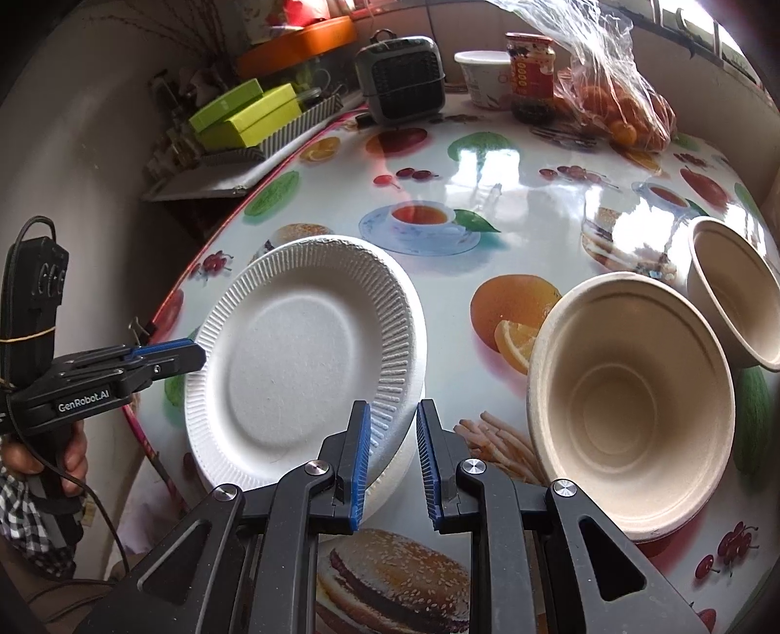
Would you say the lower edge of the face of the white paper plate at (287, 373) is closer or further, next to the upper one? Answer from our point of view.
closer

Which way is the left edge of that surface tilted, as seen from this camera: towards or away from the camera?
away

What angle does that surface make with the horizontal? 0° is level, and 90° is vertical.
6°

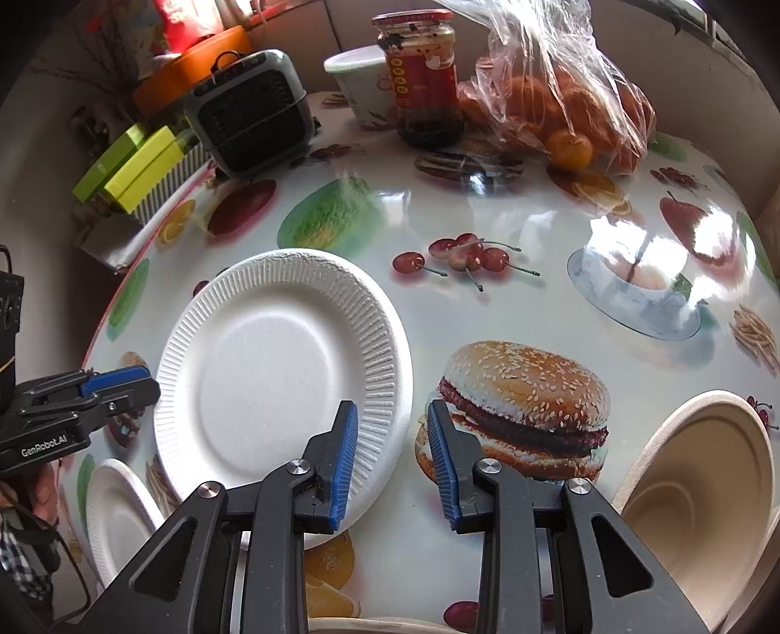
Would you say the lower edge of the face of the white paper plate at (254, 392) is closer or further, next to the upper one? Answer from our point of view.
closer

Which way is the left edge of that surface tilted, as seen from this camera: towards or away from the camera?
away

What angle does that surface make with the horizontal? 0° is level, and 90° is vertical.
3°

